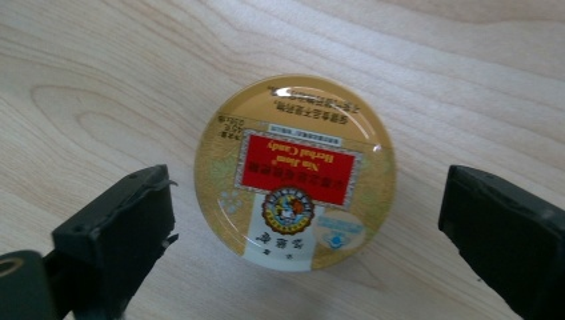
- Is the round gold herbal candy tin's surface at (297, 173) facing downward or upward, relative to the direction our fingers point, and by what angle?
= 8° up
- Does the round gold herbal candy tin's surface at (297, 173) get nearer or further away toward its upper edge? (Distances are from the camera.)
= nearer
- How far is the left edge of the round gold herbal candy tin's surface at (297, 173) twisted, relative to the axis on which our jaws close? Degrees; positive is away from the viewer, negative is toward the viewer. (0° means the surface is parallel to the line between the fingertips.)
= 2
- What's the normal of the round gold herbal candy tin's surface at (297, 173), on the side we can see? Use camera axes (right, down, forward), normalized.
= [-0.03, 0.17, -0.99]
